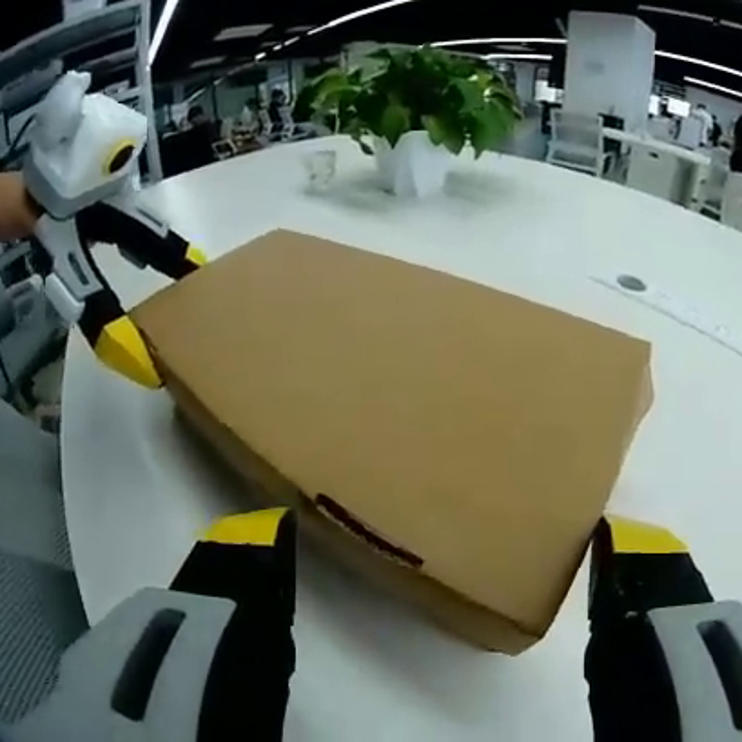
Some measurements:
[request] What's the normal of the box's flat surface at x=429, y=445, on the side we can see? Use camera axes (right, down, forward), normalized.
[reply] [-0.11, -0.74, -0.67]
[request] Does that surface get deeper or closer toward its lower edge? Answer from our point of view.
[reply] closer
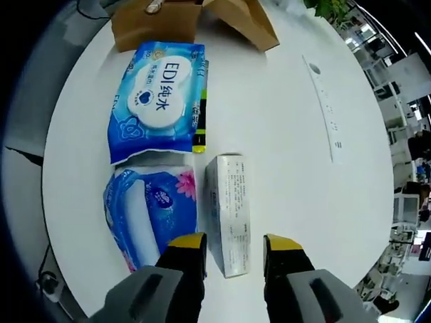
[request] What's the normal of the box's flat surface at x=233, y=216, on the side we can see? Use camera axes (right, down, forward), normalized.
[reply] [0.26, -0.15, -0.96]
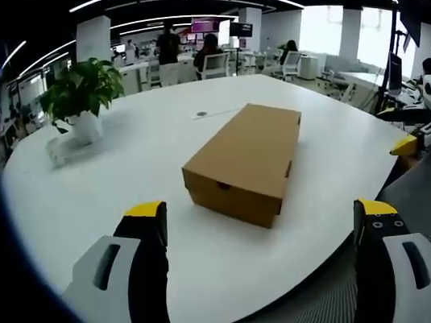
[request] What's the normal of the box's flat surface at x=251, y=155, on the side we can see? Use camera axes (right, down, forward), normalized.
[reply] [-0.10, -0.76, -0.64]
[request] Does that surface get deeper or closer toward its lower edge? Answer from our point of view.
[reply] closer
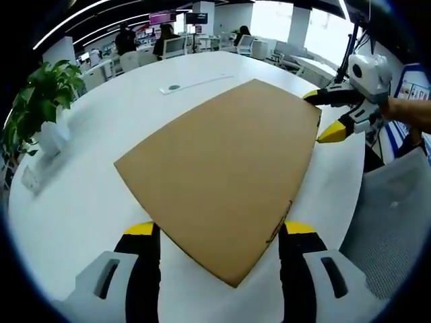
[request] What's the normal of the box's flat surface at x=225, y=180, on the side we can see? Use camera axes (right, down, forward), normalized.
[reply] [0.05, -0.59, -0.81]
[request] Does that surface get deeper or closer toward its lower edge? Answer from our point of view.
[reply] closer
